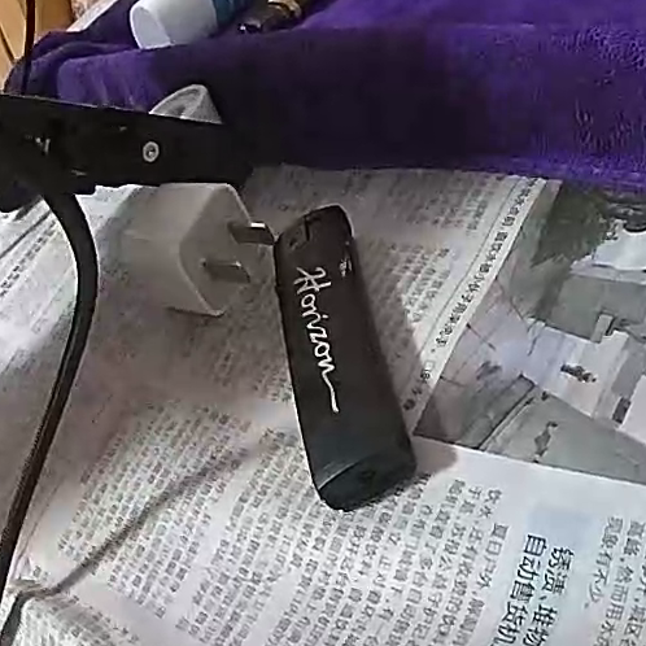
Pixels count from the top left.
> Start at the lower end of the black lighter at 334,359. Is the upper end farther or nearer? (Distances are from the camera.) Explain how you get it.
Ends: upper 304,211; lower 376,504
Axis, lower to upper (right, down, forward): x=-0.16, y=-0.65, z=0.75
Result: farther
